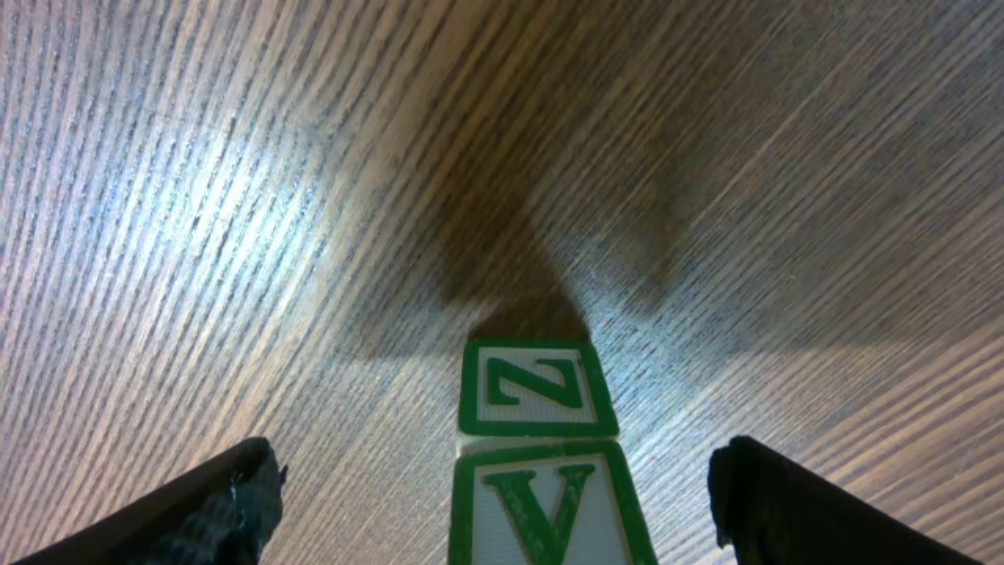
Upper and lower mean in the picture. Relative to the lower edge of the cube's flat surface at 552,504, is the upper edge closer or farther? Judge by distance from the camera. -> Farther
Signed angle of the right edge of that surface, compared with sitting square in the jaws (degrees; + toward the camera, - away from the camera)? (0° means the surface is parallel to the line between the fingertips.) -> 8
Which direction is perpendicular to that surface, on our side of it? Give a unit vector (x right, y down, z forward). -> (-0.13, -0.86, -0.50)
